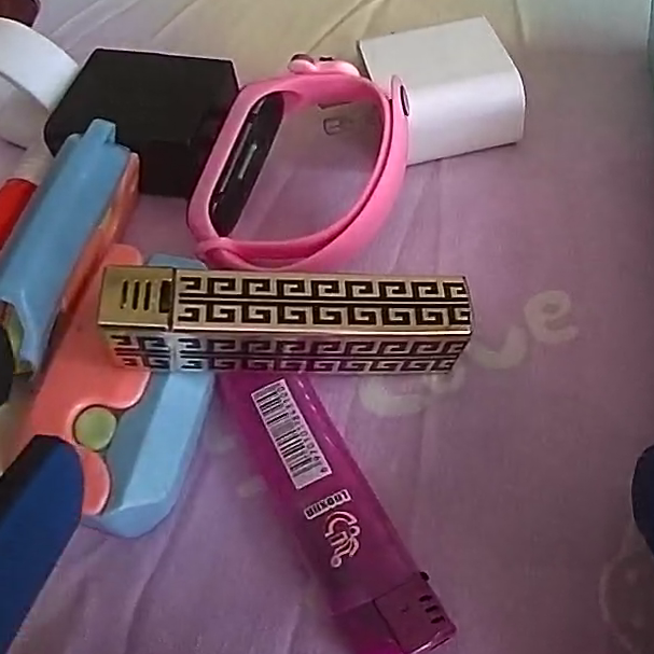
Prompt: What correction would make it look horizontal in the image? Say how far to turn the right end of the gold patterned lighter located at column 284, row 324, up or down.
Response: turn it 2° up

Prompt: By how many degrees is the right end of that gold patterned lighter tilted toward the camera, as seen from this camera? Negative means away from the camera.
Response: -4

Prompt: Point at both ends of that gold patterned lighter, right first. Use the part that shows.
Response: column 471, row 329 and column 98, row 314

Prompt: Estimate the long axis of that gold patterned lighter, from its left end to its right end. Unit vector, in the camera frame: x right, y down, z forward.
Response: x=0.99, y=0.03, z=0.13

